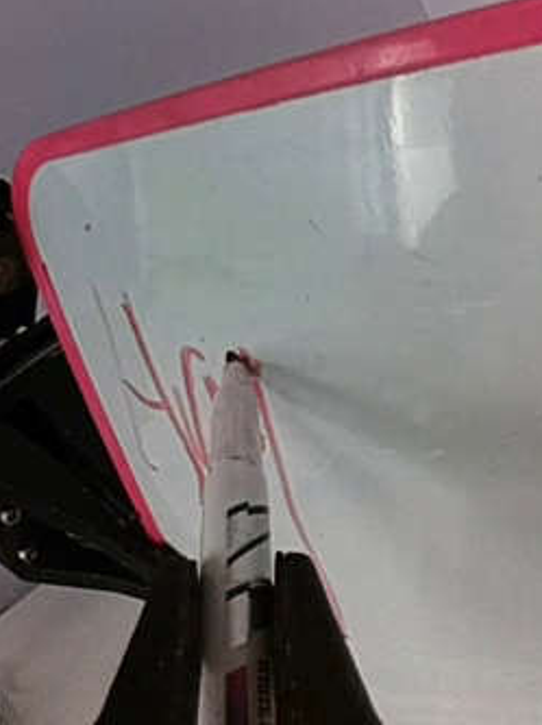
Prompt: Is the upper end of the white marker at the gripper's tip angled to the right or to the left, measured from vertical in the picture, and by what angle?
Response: Right by 1 degree.

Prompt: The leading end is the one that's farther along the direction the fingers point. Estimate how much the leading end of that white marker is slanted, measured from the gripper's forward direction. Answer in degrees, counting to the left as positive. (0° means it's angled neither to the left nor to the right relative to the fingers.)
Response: 0

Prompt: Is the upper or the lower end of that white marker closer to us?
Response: Lower.

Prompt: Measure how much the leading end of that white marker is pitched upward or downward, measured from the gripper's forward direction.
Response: Down by 12 degrees.

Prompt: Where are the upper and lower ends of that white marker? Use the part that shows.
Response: 238,353 and 234,724

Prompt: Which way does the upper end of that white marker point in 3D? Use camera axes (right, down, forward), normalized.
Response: [-0.04, -0.45, 0.89]

